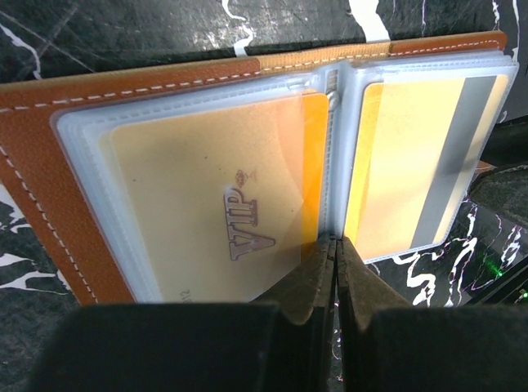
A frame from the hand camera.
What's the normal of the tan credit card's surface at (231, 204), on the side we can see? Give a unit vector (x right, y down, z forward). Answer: x=0.38, y=0.53, z=-0.76
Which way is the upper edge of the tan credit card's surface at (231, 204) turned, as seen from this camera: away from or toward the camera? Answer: toward
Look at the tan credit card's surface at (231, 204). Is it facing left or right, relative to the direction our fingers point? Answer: right
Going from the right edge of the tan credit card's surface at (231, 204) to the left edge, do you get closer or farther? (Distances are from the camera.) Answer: closer
